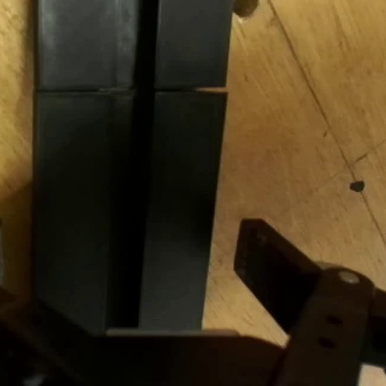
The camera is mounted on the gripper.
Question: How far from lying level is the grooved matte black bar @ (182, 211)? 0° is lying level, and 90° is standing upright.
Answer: 0 degrees.

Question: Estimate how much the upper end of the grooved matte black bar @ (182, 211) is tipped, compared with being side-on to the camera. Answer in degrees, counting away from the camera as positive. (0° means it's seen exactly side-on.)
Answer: -17

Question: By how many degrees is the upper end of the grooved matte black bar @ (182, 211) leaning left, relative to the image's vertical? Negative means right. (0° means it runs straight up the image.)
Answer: -7

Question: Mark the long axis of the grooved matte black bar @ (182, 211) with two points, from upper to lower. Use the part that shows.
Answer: (195, 91) and (167, 334)

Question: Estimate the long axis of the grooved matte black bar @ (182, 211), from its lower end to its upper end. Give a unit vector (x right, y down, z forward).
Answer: [0.12, -0.96, -0.24]

